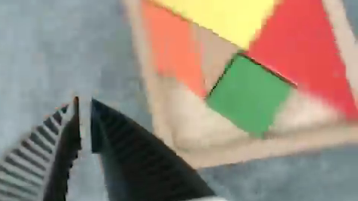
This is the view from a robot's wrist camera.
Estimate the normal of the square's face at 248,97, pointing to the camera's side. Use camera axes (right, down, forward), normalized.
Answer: (0.05, 0.10, -0.99)
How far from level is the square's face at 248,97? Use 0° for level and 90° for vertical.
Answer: 2 deg.
